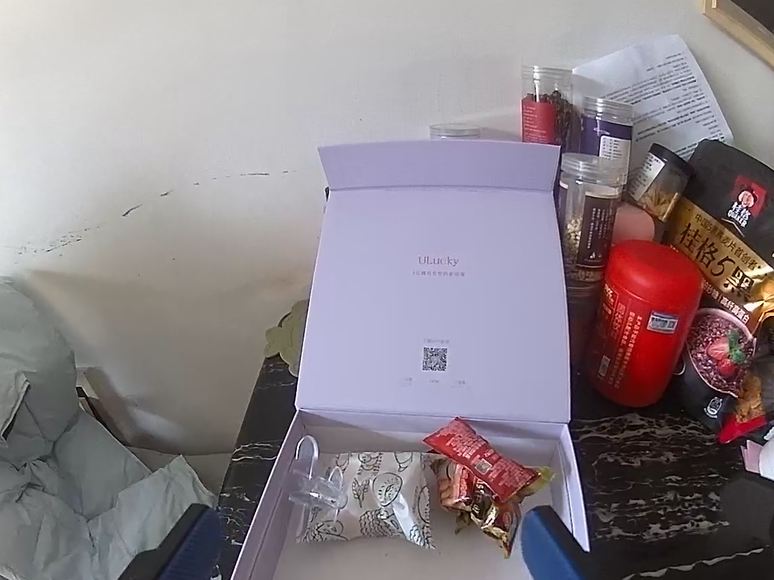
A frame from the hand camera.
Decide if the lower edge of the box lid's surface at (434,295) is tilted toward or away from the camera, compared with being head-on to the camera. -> toward
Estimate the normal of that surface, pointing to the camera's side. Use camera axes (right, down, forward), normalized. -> x=-0.14, y=-0.44, z=-0.89
